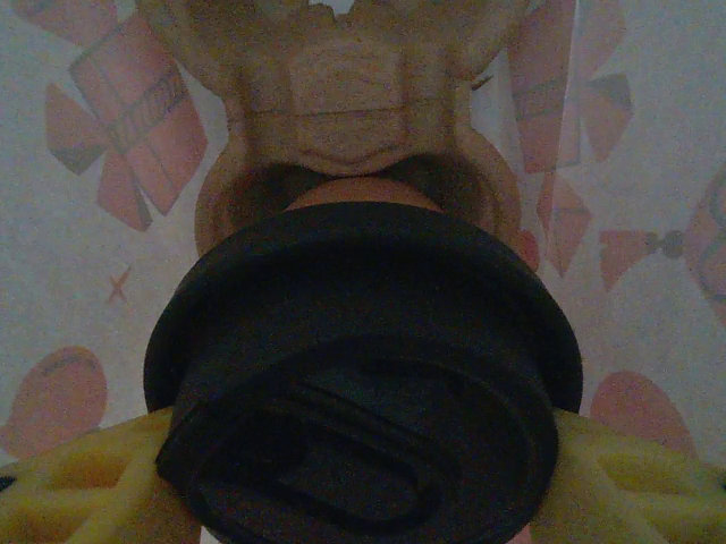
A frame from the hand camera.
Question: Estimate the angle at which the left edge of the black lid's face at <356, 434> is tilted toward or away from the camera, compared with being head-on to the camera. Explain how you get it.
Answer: Normal (right, down, forward): (0.06, 0.45, -0.89)
Result: Toward the camera by 4 degrees

